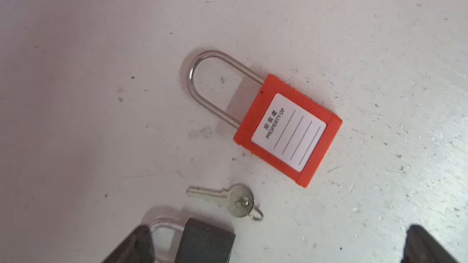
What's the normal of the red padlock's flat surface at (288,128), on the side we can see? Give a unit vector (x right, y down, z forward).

(-0.20, 0.14, -0.97)

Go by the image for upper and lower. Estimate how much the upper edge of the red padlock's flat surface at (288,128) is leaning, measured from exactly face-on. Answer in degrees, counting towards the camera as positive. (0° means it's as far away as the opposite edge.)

8

